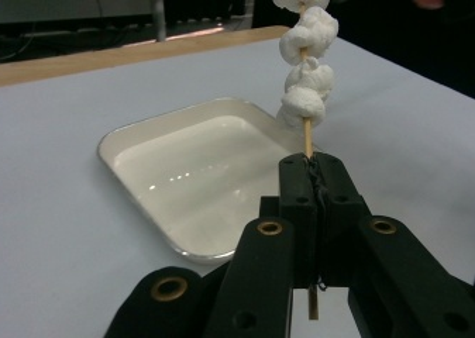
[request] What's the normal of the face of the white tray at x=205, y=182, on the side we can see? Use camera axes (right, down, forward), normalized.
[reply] x=0.06, y=-0.74, z=-0.67
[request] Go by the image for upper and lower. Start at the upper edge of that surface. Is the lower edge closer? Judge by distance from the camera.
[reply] yep
